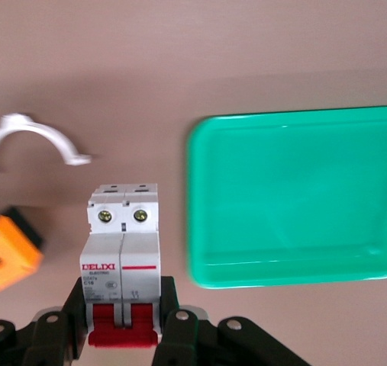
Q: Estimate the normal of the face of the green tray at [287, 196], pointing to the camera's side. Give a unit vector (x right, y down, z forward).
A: [0.17, 0.39, -0.91]
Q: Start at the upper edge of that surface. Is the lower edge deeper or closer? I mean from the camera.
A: Deeper.
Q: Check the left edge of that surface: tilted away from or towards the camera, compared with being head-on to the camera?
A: Towards.
